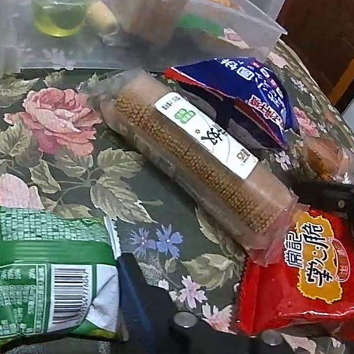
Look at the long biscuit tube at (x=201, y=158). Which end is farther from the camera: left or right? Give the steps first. Ends: left (x=105, y=80); right (x=288, y=246)
Axis, right to left (right, down, forward): [-0.73, -0.66, 0.15]
Result: The left end.
